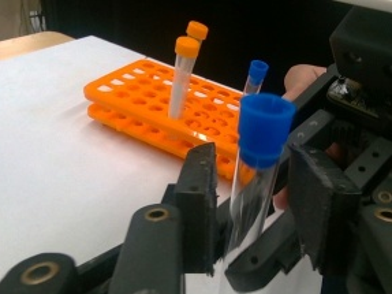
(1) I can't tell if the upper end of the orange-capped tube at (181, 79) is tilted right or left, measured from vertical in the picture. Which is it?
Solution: Right.
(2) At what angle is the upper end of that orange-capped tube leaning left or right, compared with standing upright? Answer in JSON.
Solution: {"direction": "right", "degrees": 4}
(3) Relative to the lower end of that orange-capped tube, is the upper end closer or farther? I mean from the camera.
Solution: Closer.
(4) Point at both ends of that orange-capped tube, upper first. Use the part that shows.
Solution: (190, 37) and (173, 118)
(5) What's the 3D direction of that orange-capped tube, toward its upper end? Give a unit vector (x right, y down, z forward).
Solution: [0.21, -0.75, -0.63]
